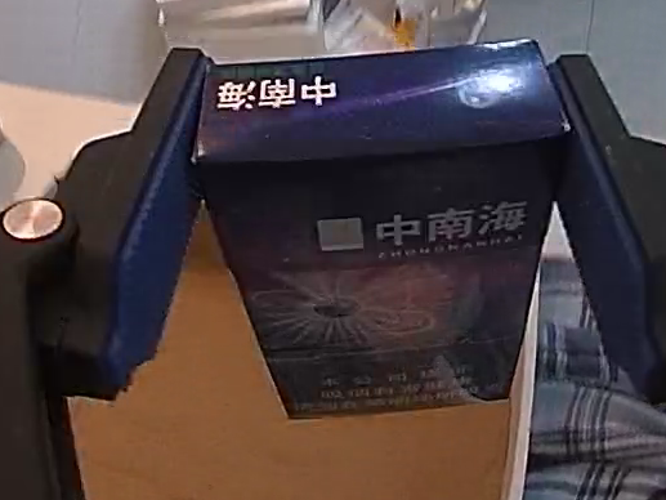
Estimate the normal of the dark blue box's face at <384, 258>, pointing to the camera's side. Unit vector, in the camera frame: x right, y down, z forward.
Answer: (0.02, 0.83, -0.56)
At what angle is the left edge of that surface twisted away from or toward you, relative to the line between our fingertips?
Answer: 3° toward me.
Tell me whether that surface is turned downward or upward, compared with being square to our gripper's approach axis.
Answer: Downward.
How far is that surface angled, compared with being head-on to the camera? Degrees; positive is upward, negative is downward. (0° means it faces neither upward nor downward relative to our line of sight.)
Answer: -57
